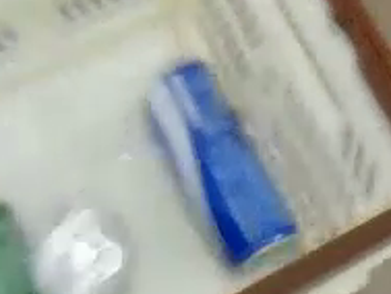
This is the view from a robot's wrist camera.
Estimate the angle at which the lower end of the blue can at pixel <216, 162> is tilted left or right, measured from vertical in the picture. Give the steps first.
Ends: lower <266, 254>; upper <168, 69>
Result: 28° right.
